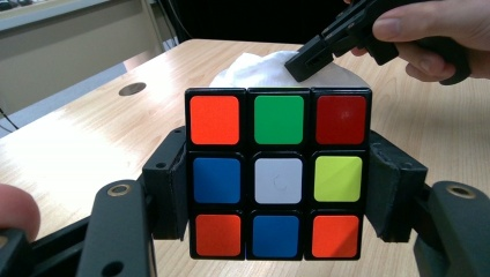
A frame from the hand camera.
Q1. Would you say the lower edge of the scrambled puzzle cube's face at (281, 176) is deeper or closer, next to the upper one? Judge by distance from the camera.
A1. Deeper.

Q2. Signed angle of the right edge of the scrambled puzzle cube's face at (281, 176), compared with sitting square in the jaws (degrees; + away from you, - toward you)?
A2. -1

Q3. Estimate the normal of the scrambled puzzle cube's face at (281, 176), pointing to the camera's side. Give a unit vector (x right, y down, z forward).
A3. [-0.02, 0.11, -0.99]

